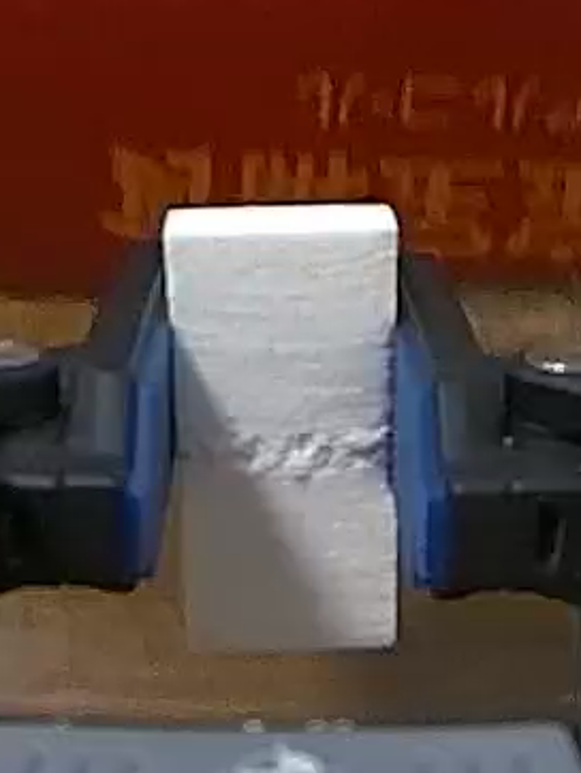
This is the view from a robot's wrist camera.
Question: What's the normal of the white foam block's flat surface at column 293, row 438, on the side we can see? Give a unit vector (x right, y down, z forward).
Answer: x=-0.02, y=0.42, z=-0.91

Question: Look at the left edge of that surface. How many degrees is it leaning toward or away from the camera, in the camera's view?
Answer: Away from the camera by 1 deg.

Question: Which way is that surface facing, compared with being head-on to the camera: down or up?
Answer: Down.

